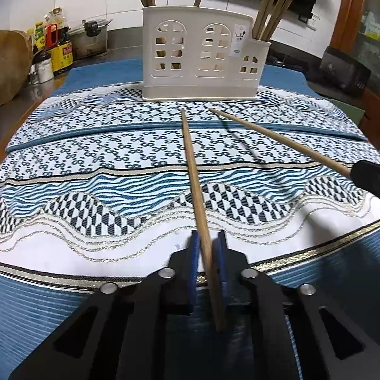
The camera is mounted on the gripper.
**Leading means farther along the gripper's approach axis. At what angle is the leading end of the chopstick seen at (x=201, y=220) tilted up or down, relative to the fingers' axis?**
37° up

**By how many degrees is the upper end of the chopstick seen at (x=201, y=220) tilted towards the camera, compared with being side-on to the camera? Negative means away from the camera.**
-41

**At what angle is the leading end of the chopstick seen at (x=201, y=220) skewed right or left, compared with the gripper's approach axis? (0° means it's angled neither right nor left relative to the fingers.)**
12° left

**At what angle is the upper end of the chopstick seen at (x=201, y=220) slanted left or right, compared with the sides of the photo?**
10° left

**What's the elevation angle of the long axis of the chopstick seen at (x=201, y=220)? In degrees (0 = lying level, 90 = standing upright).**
0°

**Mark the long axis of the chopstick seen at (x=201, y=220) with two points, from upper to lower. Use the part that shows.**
(x=182, y=108) and (x=222, y=330)

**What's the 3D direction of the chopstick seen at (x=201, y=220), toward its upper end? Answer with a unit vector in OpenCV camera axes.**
x=-0.12, y=-0.79, z=0.60

